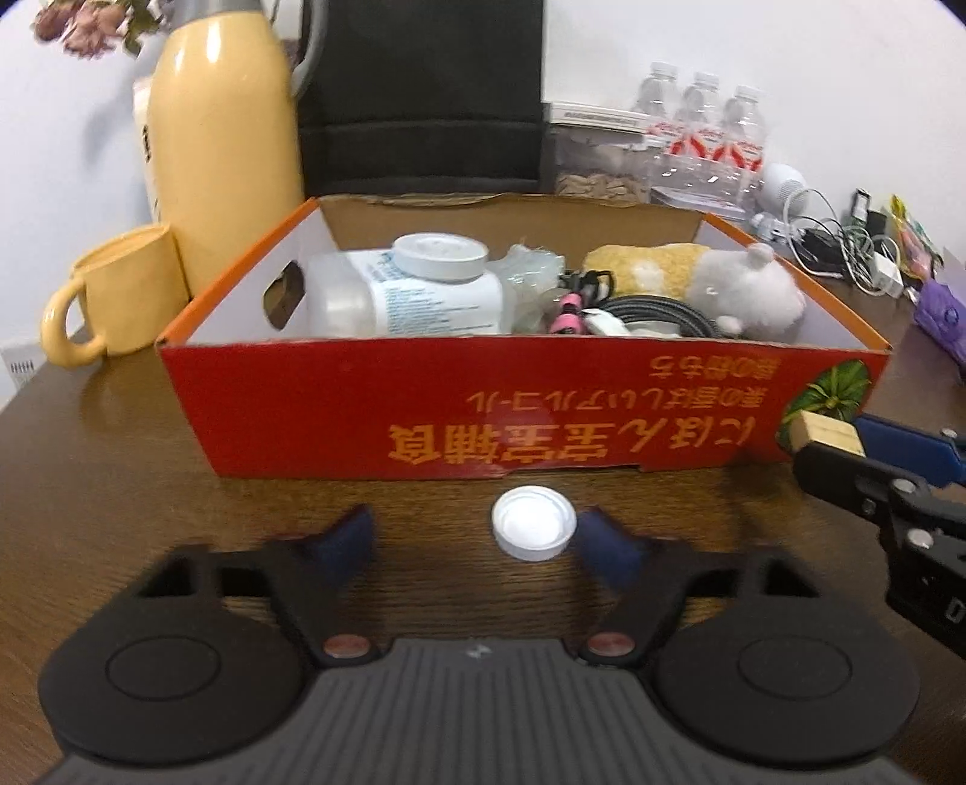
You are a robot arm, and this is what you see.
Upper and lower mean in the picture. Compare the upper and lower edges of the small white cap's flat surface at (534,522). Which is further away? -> the upper edge
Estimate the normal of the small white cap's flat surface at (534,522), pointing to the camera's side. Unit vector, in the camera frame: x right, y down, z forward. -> [0.03, -0.78, -0.62]
